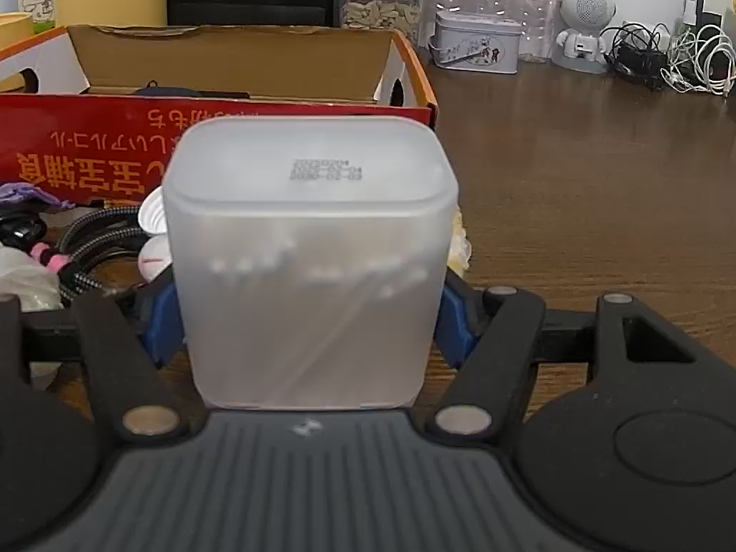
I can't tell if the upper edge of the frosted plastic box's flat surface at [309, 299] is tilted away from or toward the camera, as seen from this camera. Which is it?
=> Toward the camera.
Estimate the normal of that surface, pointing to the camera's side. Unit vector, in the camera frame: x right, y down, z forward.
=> x=0.10, y=0.59, z=-0.80
